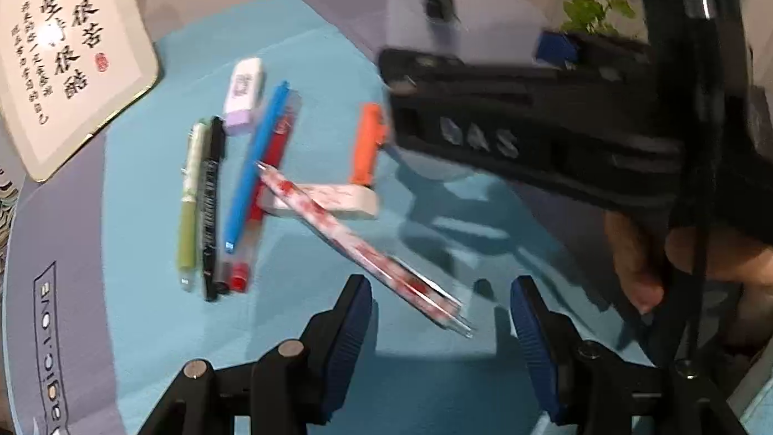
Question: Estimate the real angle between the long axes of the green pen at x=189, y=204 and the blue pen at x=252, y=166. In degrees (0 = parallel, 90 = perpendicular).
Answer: 17 deg

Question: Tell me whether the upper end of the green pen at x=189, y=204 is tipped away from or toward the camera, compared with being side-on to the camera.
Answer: away

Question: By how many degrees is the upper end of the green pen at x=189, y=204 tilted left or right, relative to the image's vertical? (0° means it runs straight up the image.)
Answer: right by 4 deg

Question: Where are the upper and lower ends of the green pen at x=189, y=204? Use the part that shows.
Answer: x=200, y=120 and x=187, y=289

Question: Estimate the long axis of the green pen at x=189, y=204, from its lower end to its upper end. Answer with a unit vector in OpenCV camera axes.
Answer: [-0.28, -0.81, 0.51]

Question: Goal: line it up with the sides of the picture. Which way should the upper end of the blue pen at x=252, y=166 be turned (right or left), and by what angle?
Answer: turn it left by 18 deg

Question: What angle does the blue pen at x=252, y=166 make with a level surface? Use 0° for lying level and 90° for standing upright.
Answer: 0 deg

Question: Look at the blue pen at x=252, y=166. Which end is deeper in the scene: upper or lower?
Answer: upper

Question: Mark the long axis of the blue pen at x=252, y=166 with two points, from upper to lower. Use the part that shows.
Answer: x=285, y=81 and x=228, y=253

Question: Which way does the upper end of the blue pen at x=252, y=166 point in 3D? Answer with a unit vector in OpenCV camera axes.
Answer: [0.01, -0.84, 0.54]

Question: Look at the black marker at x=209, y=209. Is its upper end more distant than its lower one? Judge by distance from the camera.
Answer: yes

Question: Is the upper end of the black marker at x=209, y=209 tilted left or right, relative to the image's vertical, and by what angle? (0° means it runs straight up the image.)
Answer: right by 3 deg

